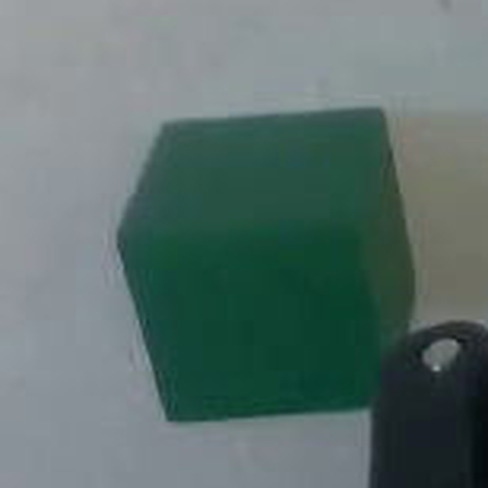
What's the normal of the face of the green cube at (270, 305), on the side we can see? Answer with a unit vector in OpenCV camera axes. [-0.20, 0.52, -0.83]
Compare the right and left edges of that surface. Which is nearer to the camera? the right edge
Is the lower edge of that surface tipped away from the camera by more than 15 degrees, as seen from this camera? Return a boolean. true
